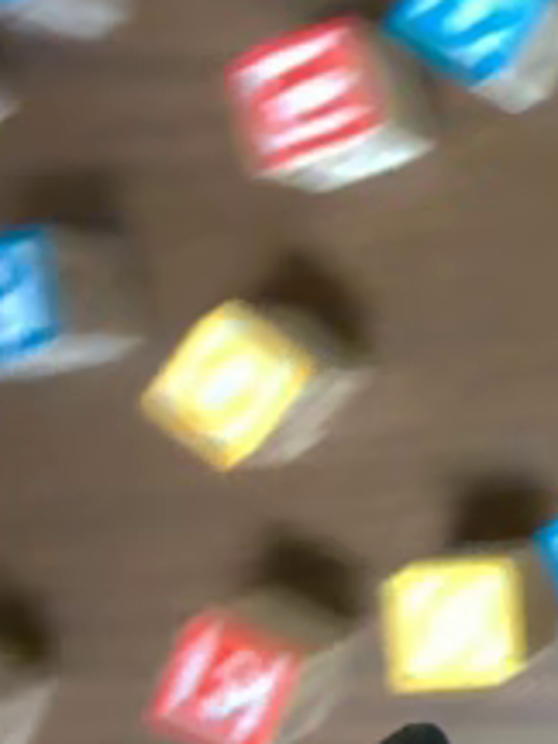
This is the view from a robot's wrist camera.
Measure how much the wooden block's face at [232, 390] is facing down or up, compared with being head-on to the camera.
down by 2°

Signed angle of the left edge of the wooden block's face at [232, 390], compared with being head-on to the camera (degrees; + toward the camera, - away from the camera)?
-33

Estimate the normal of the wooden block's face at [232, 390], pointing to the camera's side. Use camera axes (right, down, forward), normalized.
(-0.51, 0.02, -0.86)

